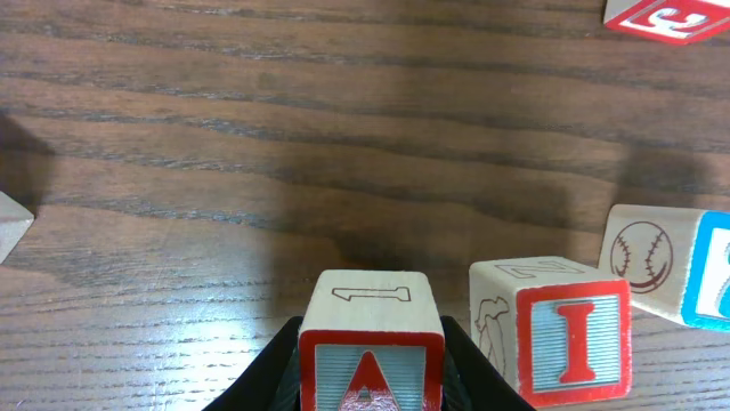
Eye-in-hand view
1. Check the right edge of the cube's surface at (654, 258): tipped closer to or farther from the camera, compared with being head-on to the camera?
closer to the camera
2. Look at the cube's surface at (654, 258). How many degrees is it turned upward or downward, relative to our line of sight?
11° upward
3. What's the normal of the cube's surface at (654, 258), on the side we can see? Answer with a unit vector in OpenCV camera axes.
x=-0.98, y=-0.19, z=-0.10
